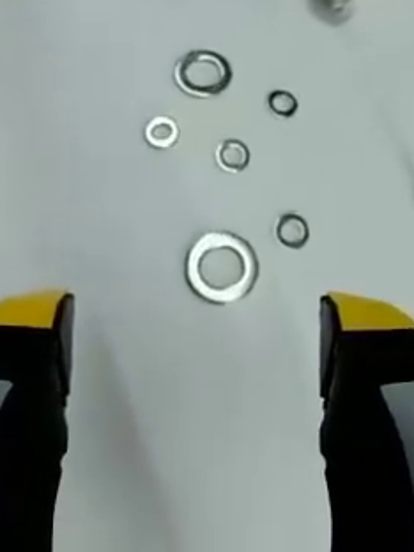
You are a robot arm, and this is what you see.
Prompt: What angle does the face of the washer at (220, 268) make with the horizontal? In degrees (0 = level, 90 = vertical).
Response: 0 degrees

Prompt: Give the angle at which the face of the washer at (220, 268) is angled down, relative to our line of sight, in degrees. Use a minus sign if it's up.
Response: -8

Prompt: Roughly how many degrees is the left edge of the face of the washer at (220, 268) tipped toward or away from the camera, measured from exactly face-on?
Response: 4 degrees toward the camera

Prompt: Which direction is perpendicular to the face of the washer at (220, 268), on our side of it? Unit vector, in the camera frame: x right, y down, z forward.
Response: (0.04, -0.12, -0.99)

